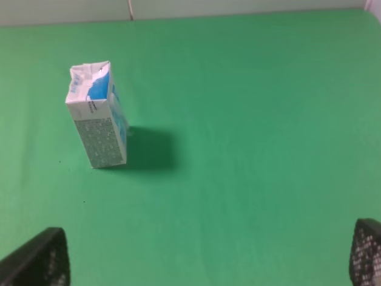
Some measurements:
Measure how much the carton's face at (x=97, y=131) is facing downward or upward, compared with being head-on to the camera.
46° down

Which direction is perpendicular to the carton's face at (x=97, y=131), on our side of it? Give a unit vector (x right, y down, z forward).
[0.14, 0.75, -0.65]

